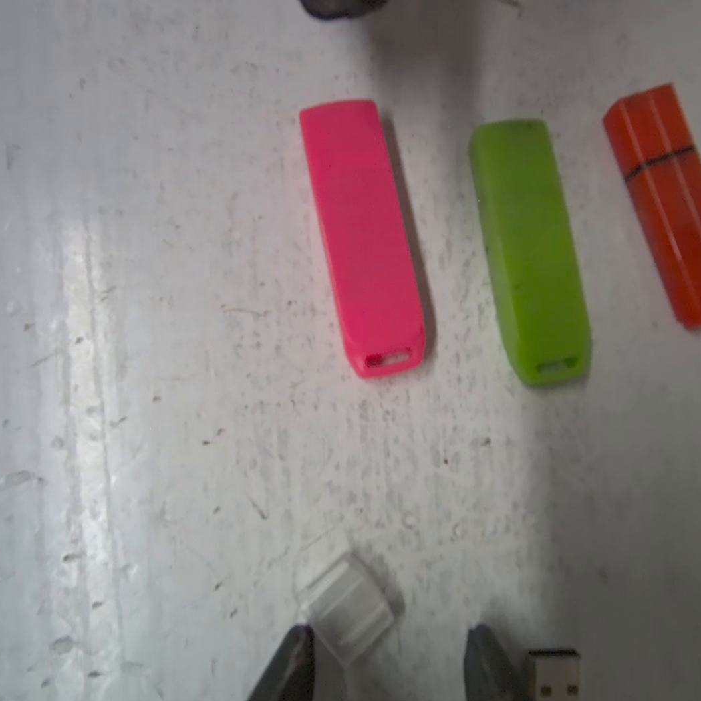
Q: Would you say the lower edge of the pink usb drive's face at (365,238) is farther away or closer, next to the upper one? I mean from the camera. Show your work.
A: Normal (right, down, forward): x=0.06, y=-0.19, z=-0.98
Result: Closer
